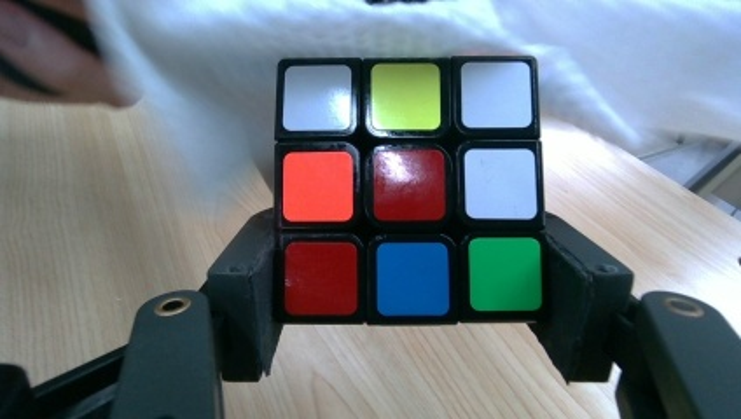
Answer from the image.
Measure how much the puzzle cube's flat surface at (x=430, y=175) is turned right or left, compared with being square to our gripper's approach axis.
left by 1 degree
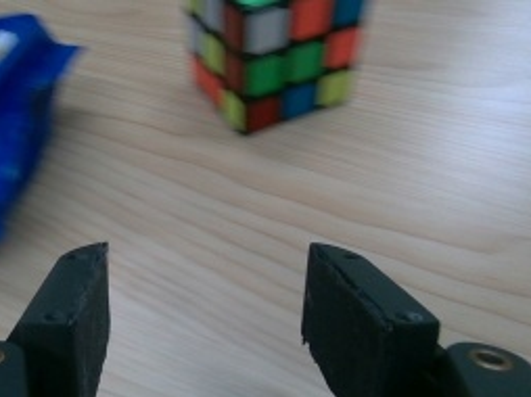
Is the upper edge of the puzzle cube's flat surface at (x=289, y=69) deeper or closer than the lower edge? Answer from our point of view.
closer
